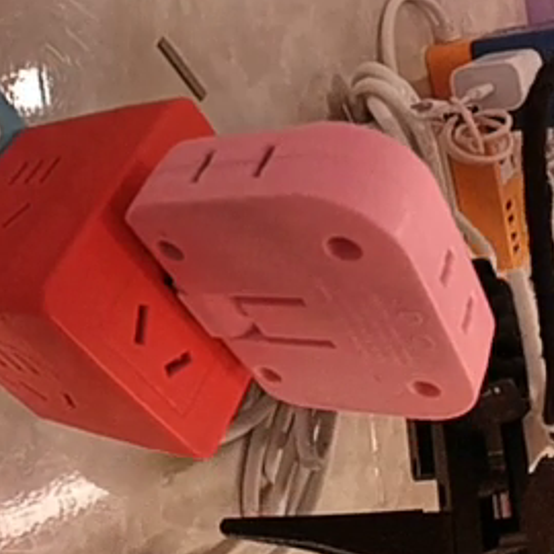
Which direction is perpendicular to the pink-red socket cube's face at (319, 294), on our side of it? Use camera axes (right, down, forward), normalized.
[-0.37, 0.76, -0.54]
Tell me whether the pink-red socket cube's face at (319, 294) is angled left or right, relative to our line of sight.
left
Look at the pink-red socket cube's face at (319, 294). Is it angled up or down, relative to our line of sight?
down
